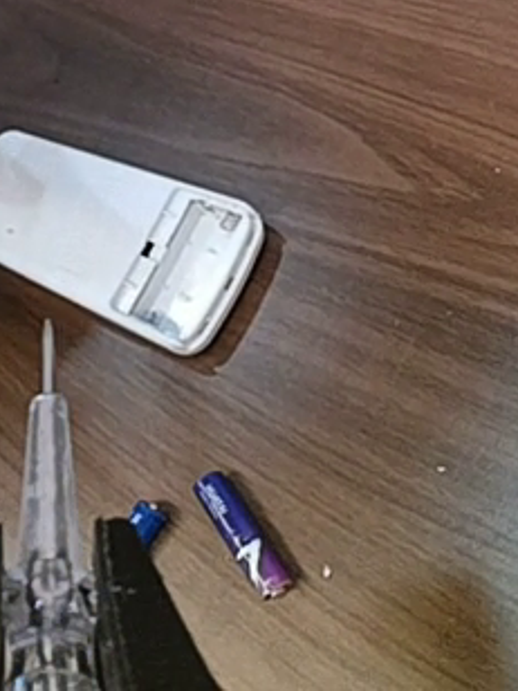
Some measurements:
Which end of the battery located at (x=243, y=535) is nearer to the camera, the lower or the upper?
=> the lower end
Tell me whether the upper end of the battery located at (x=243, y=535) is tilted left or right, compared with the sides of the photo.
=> left
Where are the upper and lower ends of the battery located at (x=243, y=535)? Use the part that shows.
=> (x=204, y=475) and (x=282, y=594)
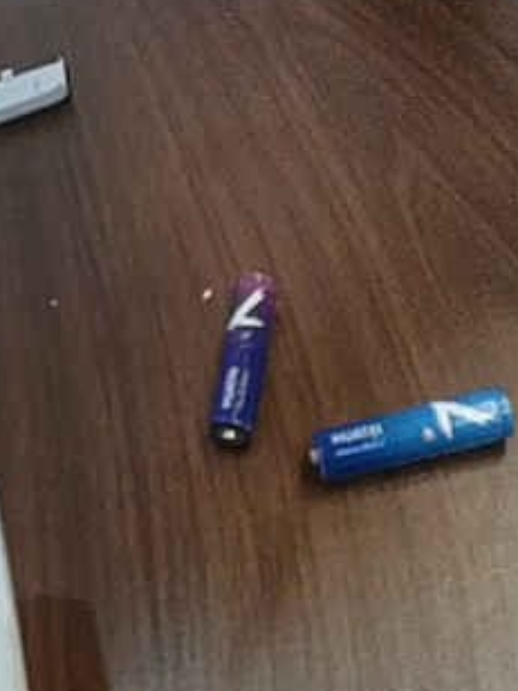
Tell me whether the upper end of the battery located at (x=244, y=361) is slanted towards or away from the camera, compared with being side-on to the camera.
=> away from the camera
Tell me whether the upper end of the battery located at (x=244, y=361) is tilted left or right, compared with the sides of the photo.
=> right
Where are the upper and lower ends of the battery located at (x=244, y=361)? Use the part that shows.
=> (x=259, y=274) and (x=226, y=447)
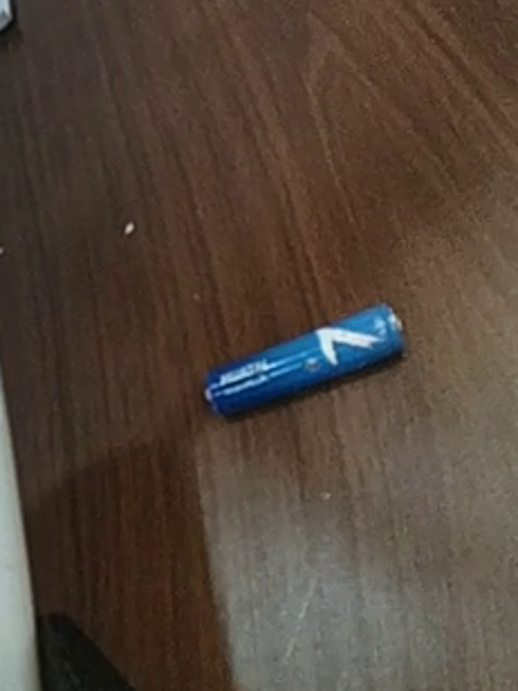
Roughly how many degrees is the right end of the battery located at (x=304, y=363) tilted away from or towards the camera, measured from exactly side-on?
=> towards the camera by 6°
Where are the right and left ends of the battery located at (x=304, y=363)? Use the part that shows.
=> (x=401, y=325) and (x=207, y=398)
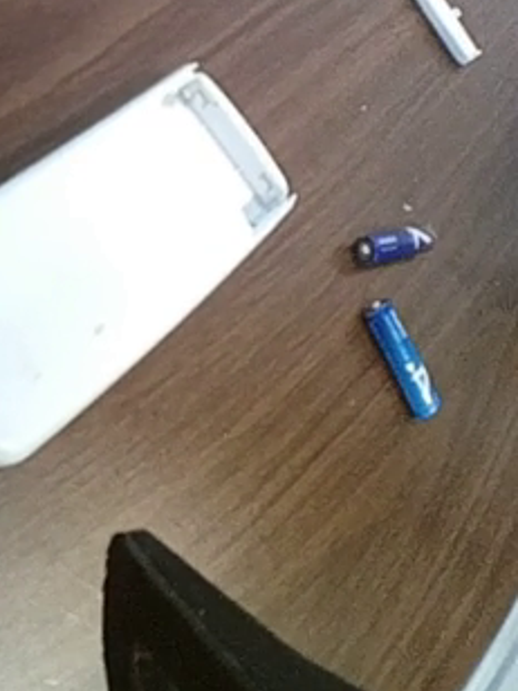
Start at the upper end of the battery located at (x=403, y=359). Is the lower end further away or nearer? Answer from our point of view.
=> further away
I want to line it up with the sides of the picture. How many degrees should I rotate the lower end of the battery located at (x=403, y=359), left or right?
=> turn it left by 27°
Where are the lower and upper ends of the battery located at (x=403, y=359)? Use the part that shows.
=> (x=431, y=417) and (x=373, y=303)
